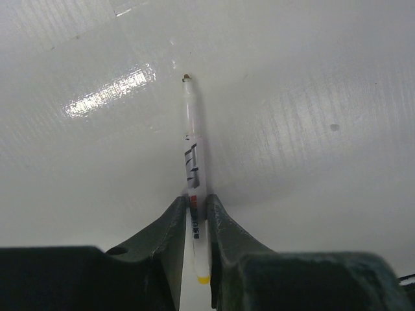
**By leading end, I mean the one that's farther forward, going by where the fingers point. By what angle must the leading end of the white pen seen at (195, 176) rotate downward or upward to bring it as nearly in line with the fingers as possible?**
Turn it downward by 62°

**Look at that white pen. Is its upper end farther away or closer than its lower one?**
Closer

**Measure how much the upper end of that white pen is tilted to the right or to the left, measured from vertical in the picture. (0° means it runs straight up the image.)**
To the left by 5°

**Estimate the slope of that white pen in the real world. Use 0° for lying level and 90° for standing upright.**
5°

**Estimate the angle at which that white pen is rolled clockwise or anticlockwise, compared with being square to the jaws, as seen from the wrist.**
Anticlockwise by 4°

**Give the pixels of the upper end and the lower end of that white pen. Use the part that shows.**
(187, 74) and (204, 283)

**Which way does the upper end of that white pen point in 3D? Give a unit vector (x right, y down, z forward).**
x=-0.06, y=-0.94, z=-0.33

